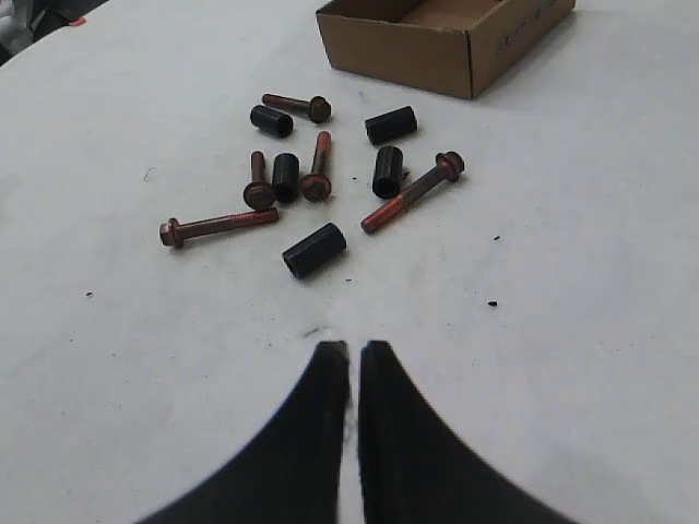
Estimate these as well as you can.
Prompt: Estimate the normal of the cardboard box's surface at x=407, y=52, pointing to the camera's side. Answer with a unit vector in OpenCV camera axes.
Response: x=-0.64, y=0.66, z=-0.39

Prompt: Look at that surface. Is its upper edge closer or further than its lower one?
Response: Closer

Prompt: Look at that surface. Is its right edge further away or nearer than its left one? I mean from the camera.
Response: Nearer

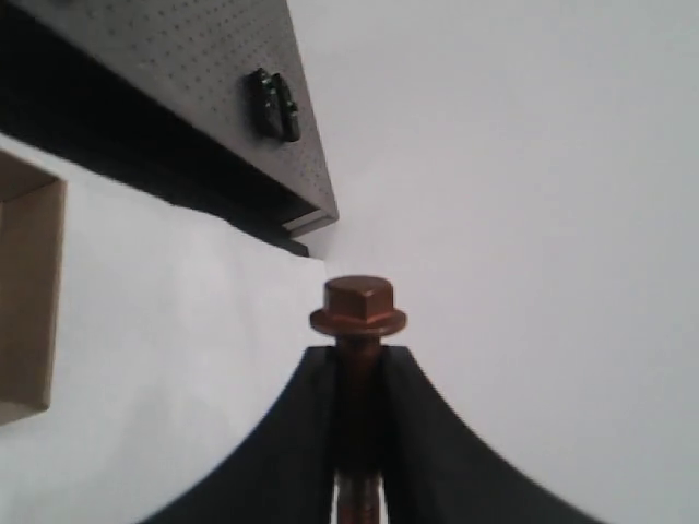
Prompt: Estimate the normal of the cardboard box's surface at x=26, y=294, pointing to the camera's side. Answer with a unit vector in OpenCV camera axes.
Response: x=-0.32, y=-0.32, z=-0.89

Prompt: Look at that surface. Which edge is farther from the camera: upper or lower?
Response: The upper edge

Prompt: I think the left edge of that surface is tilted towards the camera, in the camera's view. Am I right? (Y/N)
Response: N

